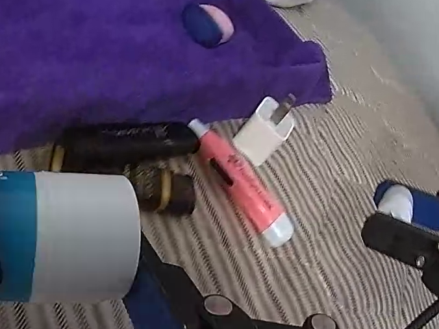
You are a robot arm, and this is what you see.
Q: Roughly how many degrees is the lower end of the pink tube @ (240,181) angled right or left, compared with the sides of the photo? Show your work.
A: Ends: lower (285,243); upper (191,120)
Result: 37° right.
